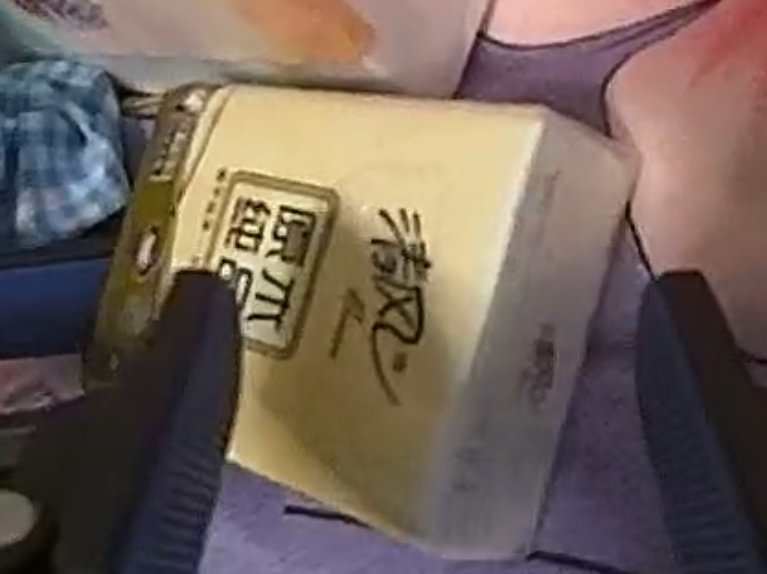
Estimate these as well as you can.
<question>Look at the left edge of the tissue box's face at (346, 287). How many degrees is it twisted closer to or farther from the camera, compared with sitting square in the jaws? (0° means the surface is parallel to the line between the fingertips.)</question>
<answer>farther from the camera by 37 deg</answer>
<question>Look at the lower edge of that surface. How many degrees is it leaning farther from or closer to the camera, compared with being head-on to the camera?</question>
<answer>closer to the camera by 15 deg</answer>
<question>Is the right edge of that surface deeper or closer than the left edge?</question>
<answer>closer</answer>
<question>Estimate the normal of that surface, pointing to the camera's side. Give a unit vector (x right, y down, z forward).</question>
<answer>x=-0.63, y=-0.19, z=-0.75</answer>
